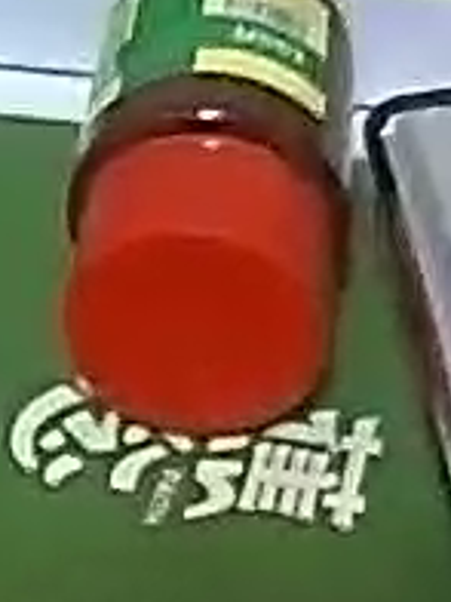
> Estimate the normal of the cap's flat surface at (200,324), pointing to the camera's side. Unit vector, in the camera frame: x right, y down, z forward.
[-0.08, 0.63, -0.78]
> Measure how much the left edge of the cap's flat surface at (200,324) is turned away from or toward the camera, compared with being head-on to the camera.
Away by 7 degrees.
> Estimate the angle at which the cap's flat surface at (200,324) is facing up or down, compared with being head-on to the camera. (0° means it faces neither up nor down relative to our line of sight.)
Down by 40 degrees.
